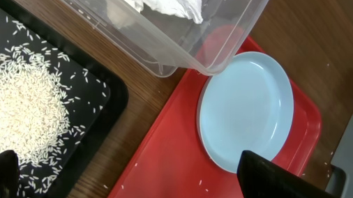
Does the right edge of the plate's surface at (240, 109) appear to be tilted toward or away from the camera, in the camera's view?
Away.
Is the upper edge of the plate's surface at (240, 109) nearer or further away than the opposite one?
Nearer.
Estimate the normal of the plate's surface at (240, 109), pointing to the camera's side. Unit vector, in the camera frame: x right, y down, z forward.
[0.50, 0.14, -0.85]
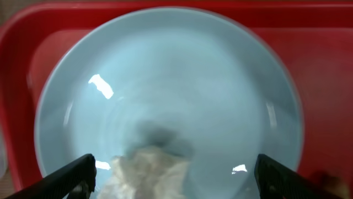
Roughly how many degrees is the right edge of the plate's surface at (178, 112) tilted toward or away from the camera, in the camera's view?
Away by 3 deg.
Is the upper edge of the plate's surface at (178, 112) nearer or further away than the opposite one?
Nearer.
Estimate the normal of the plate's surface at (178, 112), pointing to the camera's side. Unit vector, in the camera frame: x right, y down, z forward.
[0.04, 0.21, -0.98]
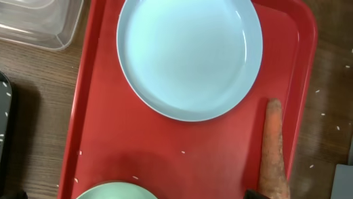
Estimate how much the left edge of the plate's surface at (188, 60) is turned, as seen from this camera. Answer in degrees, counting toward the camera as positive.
23
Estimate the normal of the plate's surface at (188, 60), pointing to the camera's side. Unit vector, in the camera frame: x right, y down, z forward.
[0.34, -0.05, -0.94]
